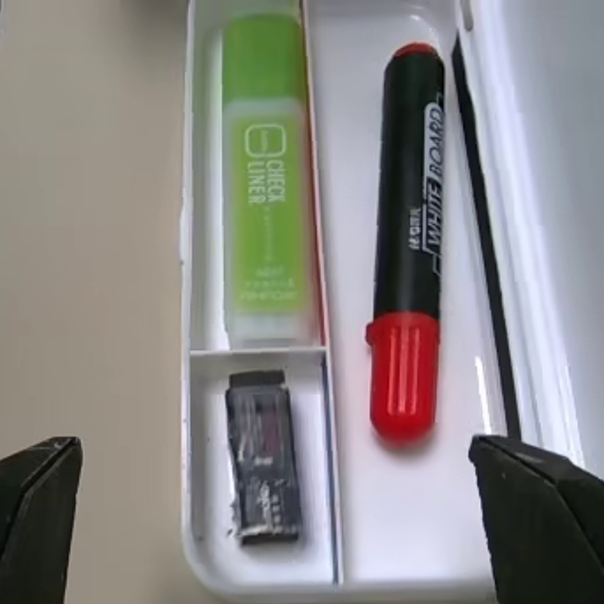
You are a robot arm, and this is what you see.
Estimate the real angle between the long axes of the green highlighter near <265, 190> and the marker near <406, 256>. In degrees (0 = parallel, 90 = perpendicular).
7°
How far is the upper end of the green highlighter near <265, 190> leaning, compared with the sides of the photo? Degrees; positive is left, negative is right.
2
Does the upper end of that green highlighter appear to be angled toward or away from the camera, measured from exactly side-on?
Away
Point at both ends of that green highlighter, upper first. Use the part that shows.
<258, 14> and <272, 344>
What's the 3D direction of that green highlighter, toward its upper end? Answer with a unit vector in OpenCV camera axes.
x=-0.06, y=-0.89, z=0.45
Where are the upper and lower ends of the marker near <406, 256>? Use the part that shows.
<414, 44> and <399, 444>
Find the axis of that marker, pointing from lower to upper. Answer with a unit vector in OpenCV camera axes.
x=0.07, y=-0.89, z=0.45
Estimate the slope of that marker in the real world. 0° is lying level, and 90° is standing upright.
1°
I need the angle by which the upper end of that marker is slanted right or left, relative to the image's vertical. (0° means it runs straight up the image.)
2° right
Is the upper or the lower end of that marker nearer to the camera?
Lower
